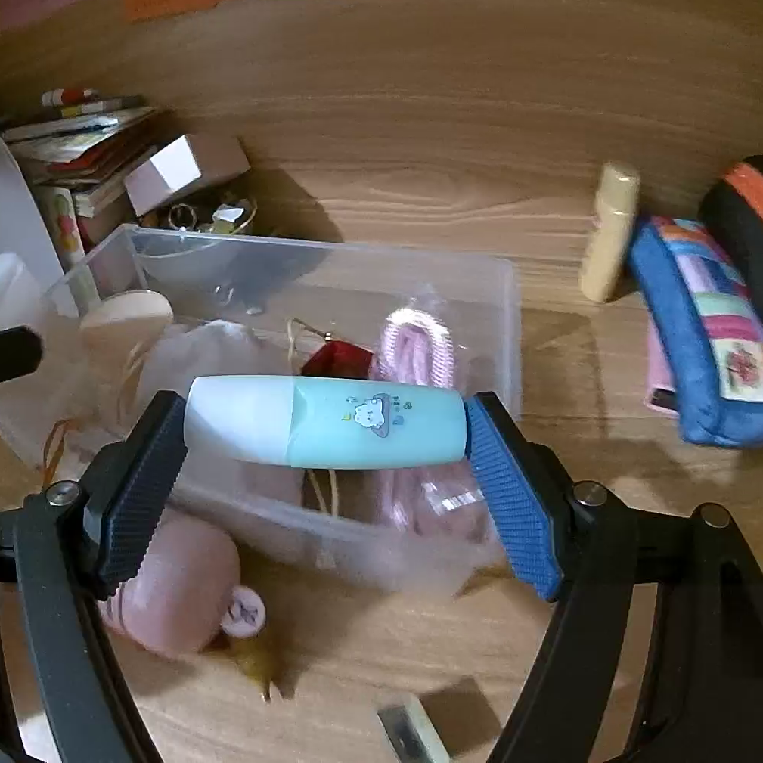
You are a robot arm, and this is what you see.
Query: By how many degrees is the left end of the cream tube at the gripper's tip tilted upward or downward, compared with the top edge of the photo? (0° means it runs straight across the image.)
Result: Up by 2 deg
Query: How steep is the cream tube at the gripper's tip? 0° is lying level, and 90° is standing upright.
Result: 6 deg
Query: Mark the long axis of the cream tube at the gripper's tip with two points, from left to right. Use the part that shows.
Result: (x=185, y=415) and (x=466, y=424)
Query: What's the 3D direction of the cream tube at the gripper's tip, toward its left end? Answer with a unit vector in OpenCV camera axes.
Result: (-0.99, -0.02, -0.11)
